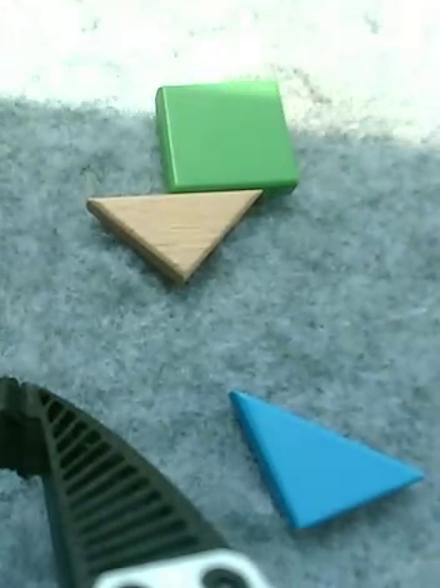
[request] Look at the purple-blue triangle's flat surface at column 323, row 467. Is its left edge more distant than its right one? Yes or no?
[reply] No.
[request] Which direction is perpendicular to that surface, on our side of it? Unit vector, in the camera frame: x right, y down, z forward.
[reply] x=0.24, y=-0.30, z=-0.92
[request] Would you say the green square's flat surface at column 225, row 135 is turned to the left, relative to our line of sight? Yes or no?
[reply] No.
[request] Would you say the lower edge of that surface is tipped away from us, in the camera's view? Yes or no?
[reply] No.
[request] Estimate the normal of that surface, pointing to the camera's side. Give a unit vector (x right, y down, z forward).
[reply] x=0.23, y=-0.28, z=-0.93
